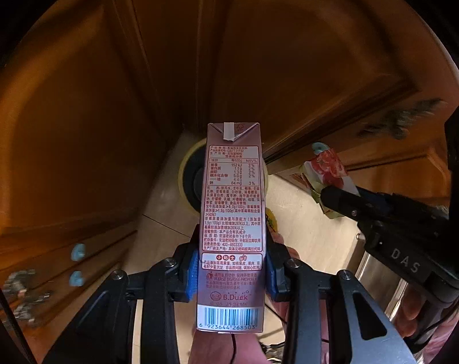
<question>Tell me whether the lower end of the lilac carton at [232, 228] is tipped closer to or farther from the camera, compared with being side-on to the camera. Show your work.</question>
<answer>Ends: lower [228, 332]; upper [235, 122]
Axis, upper to lower (right, down, forward): x=-0.03, y=0.93, z=-0.37
Result: closer</answer>
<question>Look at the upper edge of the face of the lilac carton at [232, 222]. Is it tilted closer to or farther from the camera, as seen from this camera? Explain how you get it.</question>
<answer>Normal (right, down, forward): x=0.00, y=-0.38, z=-0.93
Result: farther</answer>
